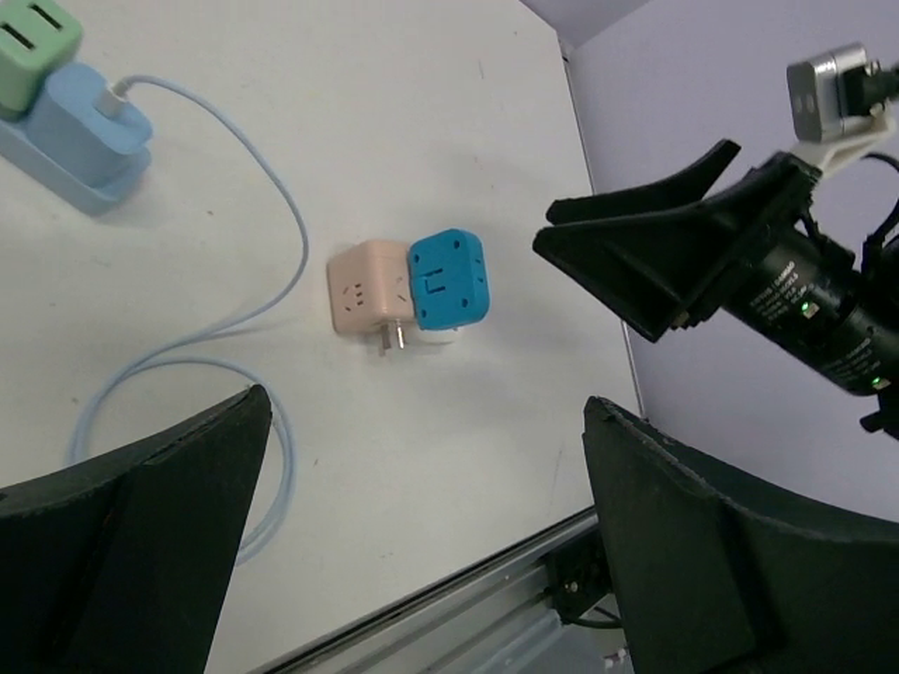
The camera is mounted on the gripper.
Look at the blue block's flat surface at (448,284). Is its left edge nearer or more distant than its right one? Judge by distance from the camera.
more distant
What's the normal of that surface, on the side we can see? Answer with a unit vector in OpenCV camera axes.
(-0.61, 0.00, -0.79)
